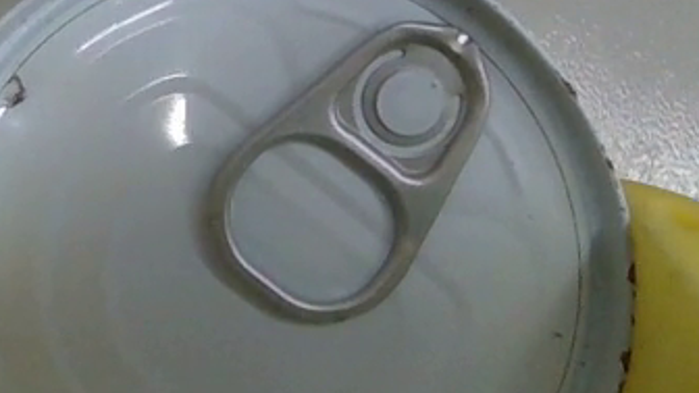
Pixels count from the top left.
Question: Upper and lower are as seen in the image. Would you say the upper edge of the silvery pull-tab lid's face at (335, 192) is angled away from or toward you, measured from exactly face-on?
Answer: Toward.

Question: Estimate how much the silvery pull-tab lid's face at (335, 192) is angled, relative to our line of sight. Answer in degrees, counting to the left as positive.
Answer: -7

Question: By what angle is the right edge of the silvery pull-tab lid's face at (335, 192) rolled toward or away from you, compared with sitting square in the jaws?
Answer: 2 degrees away.

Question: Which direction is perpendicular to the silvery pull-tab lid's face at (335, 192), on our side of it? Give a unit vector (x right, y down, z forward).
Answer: (0.14, 0.30, -0.94)

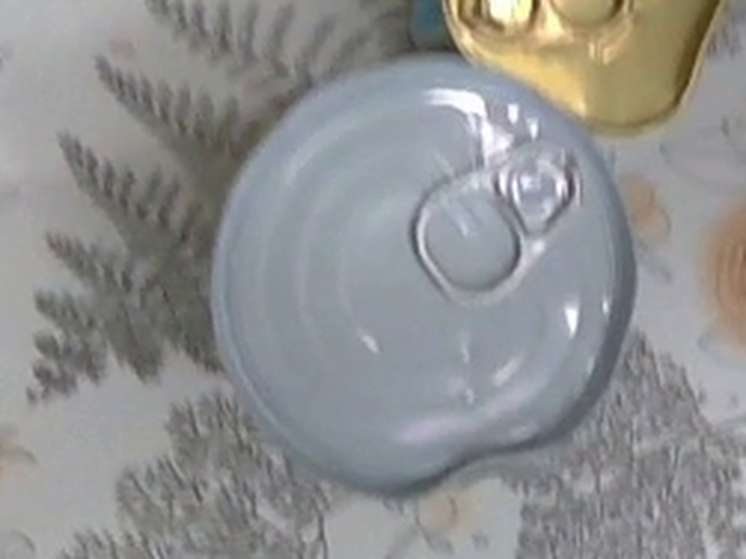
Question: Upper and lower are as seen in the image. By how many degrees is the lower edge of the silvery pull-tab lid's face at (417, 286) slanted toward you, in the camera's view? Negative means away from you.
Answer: -8

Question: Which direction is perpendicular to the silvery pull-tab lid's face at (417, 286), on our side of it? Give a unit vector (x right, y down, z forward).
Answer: (0.21, 0.12, -0.97)

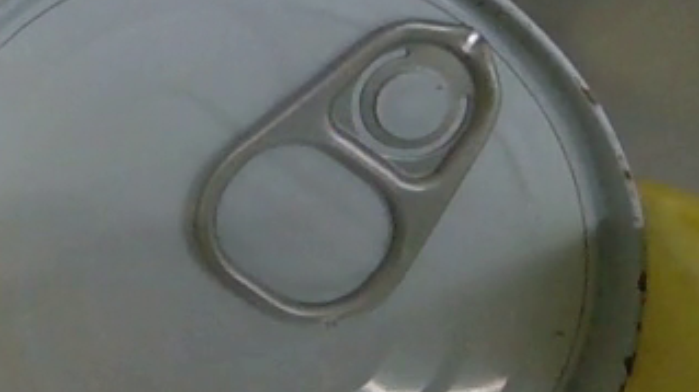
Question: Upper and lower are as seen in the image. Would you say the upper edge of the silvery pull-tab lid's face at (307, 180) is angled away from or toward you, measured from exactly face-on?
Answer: Toward.

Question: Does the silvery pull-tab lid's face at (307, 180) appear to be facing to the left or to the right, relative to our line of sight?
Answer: Right.

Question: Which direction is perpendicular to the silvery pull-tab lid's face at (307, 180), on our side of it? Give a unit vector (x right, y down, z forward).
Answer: (0.17, 0.41, -0.90)

